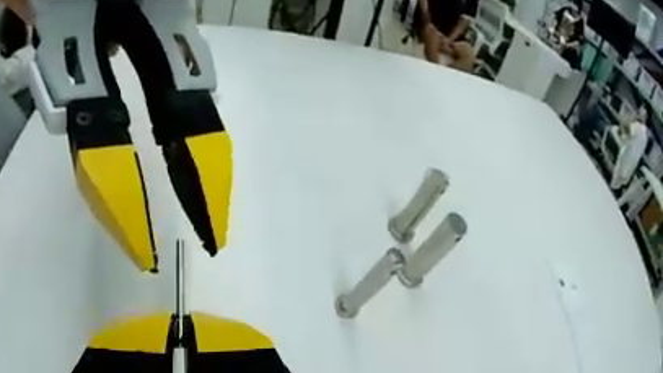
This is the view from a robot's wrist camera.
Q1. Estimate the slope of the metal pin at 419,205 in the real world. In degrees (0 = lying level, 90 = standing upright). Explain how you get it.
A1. Ends: lower 393,237; upper 443,172
Axis, upper to lower (right, down, forward): (-0.38, 0.67, 0.64)
Up: (0.35, -0.68, -0.64)
Result: 88°.

